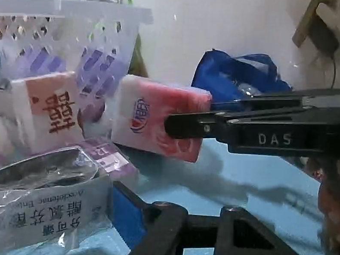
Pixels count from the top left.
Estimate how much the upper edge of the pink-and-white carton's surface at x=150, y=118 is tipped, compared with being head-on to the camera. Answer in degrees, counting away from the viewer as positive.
-14

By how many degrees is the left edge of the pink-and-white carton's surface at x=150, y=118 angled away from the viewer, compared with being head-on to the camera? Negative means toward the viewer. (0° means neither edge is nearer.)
12

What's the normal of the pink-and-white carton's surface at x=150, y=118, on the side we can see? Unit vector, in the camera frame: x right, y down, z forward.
(-0.15, 0.26, -0.95)

